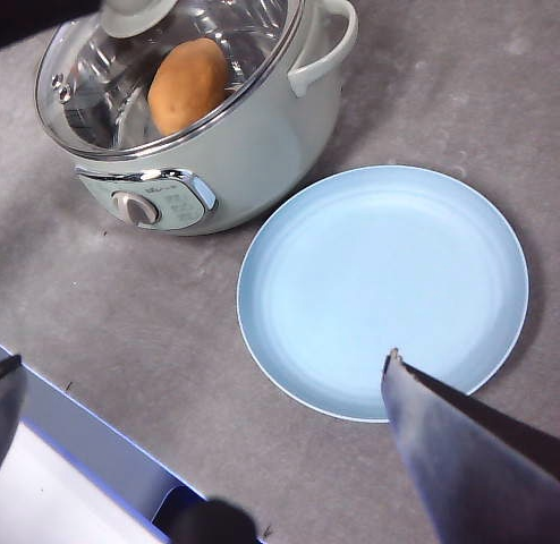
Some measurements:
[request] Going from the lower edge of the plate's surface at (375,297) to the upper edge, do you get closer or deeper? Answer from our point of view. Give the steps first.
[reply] Normal (right, down, forward): (-0.26, -0.42, -0.87)
Result: Deeper
